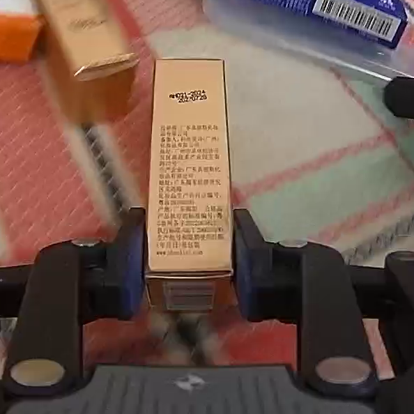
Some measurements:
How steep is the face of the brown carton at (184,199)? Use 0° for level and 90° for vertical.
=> 13°
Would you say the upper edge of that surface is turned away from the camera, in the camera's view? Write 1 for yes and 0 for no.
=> 1
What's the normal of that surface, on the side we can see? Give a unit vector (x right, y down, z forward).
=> [0.02, -0.51, -0.86]
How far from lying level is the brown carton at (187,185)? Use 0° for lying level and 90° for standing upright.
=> 3°
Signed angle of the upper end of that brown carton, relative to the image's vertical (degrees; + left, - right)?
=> -1
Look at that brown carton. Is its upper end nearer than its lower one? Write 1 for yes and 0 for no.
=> 0
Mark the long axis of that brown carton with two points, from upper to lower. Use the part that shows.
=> (189,59) and (185,311)
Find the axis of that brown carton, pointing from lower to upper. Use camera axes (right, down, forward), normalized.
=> [-0.01, -0.87, 0.50]
